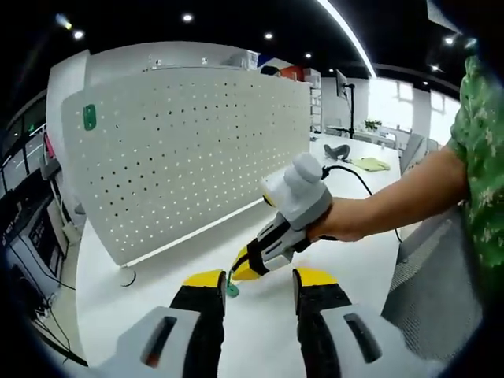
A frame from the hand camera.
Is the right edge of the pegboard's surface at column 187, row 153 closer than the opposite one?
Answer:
nope
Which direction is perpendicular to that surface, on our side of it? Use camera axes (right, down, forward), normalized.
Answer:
[0.67, 0.30, -0.68]
